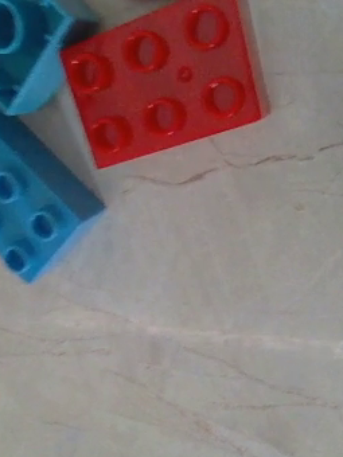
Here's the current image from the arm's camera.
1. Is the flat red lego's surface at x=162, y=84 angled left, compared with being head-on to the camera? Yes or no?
Yes.
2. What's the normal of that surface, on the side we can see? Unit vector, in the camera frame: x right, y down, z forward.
x=-0.28, y=0.25, z=-0.93
